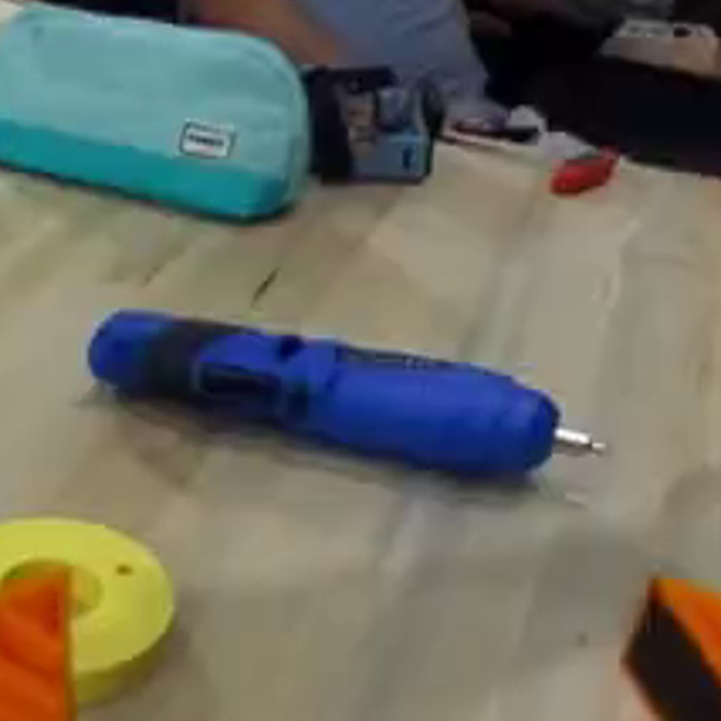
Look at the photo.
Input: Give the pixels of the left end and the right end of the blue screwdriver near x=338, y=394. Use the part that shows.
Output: x=91, y=341 and x=604, y=451
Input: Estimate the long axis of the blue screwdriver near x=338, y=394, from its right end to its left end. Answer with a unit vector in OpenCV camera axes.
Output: [-0.96, -0.22, 0.16]
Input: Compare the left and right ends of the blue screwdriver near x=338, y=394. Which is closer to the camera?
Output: the right end
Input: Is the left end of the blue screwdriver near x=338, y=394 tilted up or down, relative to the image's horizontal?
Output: up
